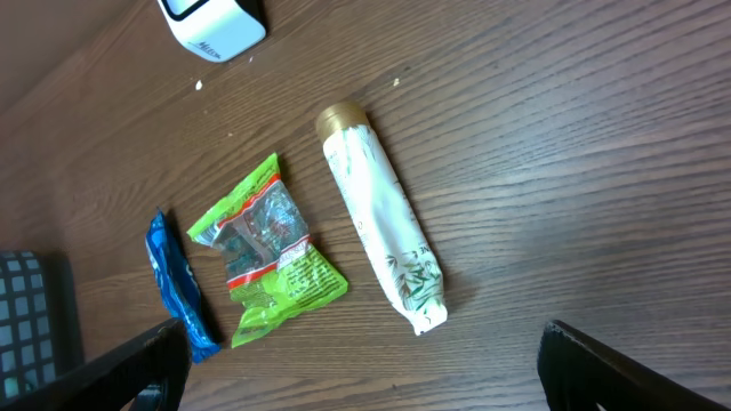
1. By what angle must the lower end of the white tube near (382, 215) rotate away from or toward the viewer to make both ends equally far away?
Turn it away from the viewer by 8 degrees.
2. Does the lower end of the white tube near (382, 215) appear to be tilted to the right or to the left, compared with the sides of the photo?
Right.
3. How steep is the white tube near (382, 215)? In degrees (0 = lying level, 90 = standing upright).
0 degrees.
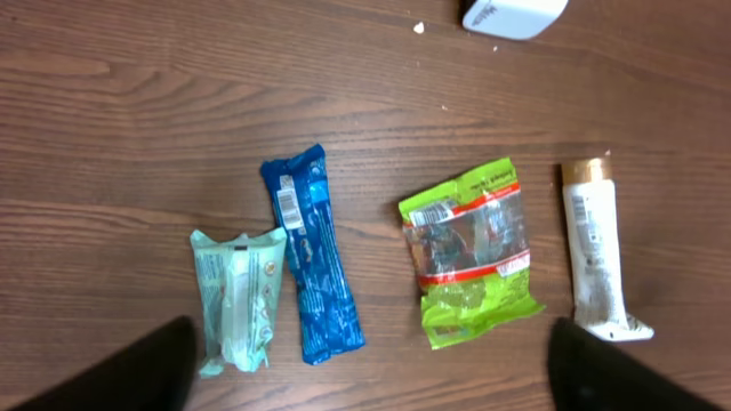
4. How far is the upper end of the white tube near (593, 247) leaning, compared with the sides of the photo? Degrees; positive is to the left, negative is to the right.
8
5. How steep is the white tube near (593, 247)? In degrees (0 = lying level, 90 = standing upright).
1 degree.
